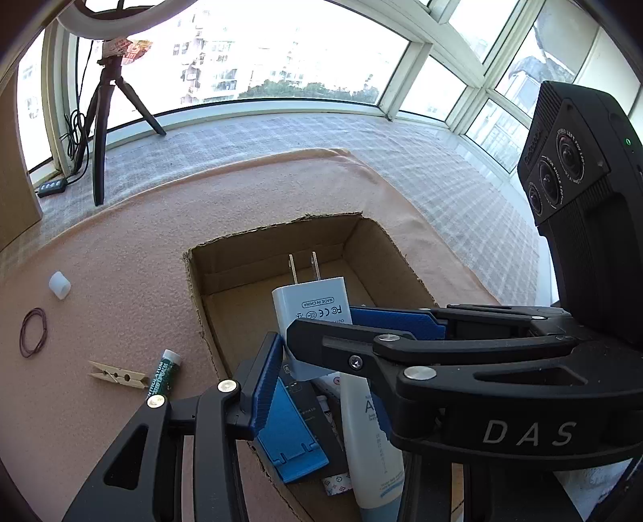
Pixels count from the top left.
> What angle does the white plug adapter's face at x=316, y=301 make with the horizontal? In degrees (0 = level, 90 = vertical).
21°
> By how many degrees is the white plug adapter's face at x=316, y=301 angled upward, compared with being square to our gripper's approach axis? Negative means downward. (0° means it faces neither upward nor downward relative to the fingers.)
28
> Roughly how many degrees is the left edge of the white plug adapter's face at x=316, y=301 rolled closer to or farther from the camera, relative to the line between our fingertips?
closer by 19°
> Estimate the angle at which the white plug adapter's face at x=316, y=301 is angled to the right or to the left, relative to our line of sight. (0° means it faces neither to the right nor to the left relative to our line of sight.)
right by 19°
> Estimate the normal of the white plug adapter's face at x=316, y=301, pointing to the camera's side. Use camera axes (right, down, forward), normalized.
x=0.34, y=-0.26, z=-0.90
